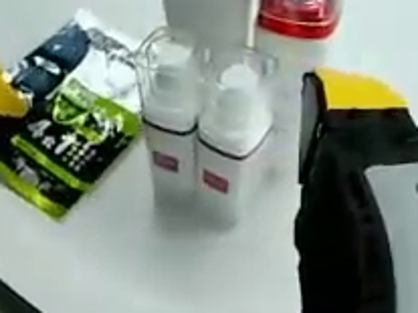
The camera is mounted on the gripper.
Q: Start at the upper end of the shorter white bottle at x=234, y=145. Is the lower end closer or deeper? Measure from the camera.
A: deeper
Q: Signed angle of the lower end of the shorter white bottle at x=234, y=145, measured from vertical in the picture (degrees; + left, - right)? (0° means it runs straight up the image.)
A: 9
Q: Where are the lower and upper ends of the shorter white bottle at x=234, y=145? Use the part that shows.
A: x=219, y=225 and x=244, y=63
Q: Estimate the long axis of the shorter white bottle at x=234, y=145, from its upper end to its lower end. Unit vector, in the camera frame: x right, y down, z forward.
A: x=-0.03, y=0.61, z=0.80
